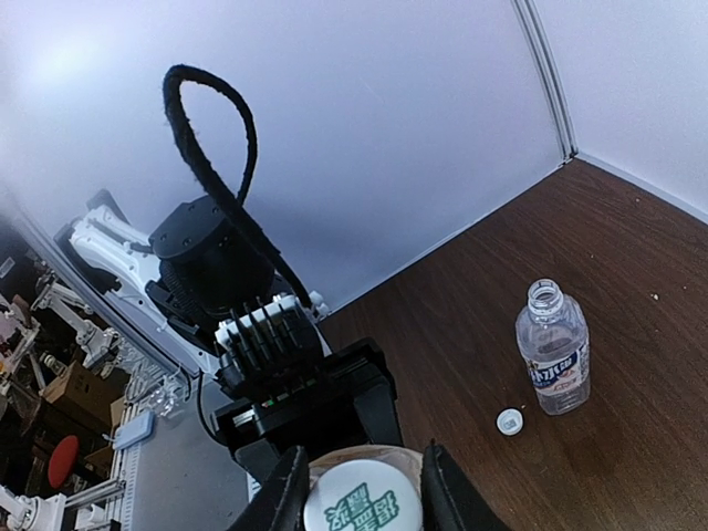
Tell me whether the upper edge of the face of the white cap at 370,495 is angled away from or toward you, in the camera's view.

away

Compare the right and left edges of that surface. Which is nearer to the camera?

right

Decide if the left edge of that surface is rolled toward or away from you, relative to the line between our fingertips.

away

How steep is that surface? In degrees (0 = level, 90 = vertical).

18 degrees

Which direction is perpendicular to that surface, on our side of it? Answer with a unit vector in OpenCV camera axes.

(-0.19, -0.73, -0.65)

